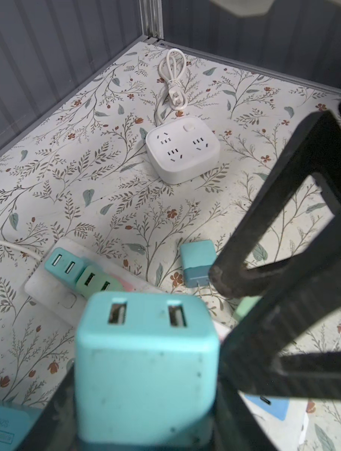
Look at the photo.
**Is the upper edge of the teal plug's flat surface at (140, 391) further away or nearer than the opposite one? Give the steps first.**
Normal (right, down, forward): (0.09, 0.17, -0.98)
Result: Nearer.

